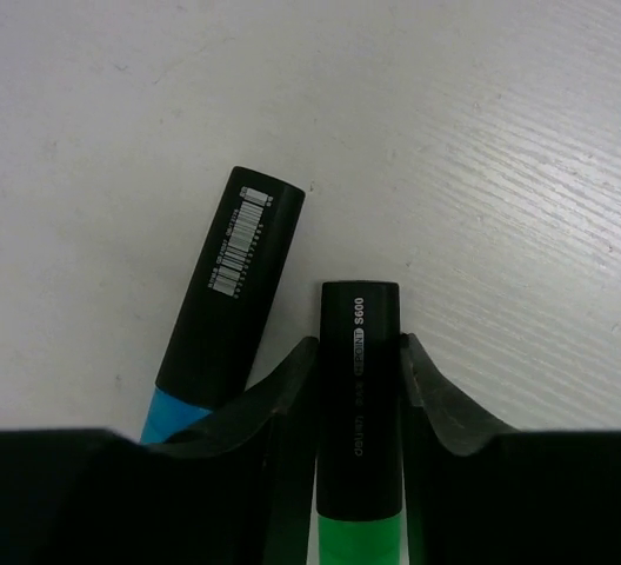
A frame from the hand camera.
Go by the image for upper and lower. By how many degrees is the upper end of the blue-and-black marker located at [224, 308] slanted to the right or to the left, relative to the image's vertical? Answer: Right by 20 degrees.
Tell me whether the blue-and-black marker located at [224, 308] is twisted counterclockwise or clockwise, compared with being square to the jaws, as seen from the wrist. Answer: CW.
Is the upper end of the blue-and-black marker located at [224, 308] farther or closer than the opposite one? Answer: Closer.
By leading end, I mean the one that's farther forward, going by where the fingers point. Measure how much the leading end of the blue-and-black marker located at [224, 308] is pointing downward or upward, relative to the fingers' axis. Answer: Up by 42 degrees.
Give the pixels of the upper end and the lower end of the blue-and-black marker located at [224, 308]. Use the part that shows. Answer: [272, 177] and [173, 449]
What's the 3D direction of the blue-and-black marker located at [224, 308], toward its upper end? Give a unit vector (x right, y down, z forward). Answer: (0.34, -0.94, -0.08)
